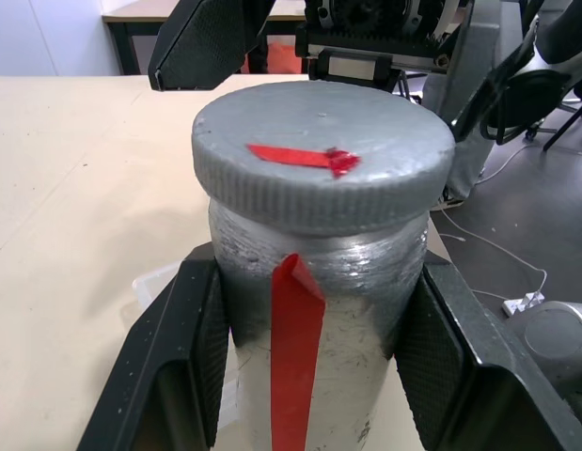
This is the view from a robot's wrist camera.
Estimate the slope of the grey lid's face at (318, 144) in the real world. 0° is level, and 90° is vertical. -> 1°
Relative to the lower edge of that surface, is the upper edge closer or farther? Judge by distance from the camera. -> Farther
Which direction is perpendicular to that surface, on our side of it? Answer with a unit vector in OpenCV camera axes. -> [0.03, -0.77, -0.63]
